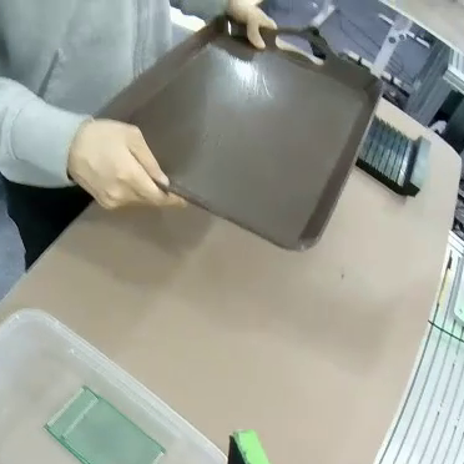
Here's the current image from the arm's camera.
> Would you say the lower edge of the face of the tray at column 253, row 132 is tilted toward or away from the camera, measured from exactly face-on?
Toward the camera.
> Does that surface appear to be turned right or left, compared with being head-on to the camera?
Right.
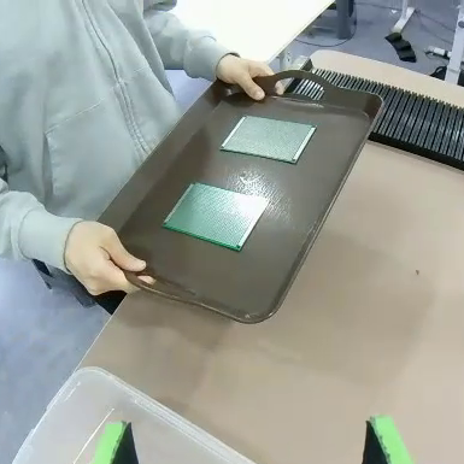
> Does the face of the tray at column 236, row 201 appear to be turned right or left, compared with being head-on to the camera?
Left.
